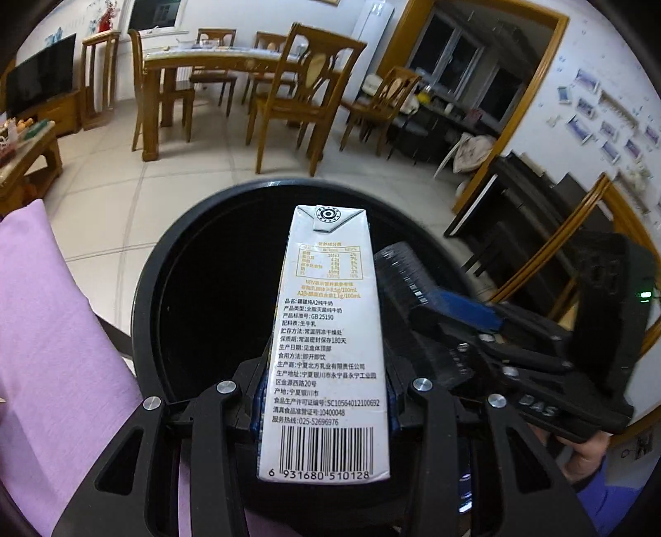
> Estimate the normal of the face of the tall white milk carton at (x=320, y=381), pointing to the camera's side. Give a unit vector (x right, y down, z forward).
(0.08, -0.66, -0.75)
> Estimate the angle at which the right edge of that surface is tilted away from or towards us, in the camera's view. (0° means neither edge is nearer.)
Away from us by 3°.
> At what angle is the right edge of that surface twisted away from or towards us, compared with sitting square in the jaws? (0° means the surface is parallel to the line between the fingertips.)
Away from us by 3°.
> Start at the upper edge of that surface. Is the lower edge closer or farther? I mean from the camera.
Closer.
